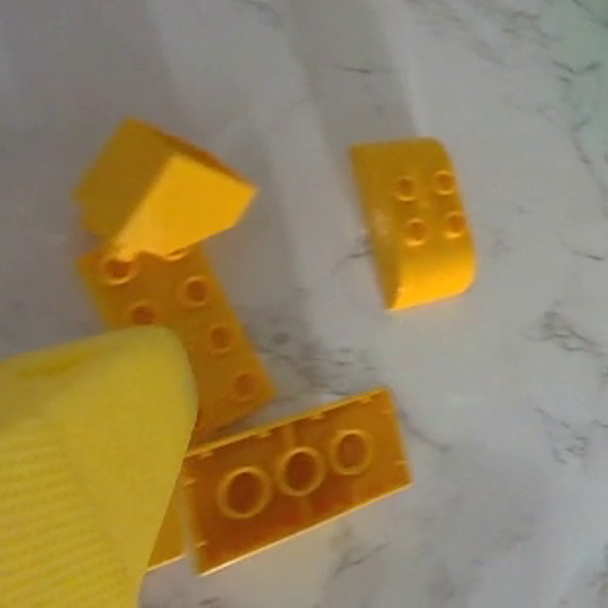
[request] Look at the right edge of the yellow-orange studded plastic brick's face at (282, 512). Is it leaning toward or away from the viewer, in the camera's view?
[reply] away
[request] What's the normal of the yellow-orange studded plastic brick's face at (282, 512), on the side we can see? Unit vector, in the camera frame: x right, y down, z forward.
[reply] x=0.35, y=-0.17, z=-0.92
